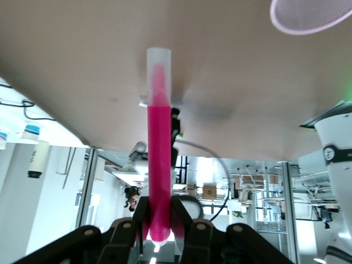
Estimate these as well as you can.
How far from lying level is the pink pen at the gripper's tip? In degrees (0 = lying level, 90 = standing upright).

67°

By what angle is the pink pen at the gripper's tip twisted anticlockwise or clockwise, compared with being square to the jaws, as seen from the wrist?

0°

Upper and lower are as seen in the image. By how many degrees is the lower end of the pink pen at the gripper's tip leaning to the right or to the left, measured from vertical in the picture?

To the right by 1°

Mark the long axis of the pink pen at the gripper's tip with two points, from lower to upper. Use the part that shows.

x=161, y=245 and x=158, y=48

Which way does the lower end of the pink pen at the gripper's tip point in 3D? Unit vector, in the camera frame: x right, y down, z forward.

[0.01, 1.00, 0.05]

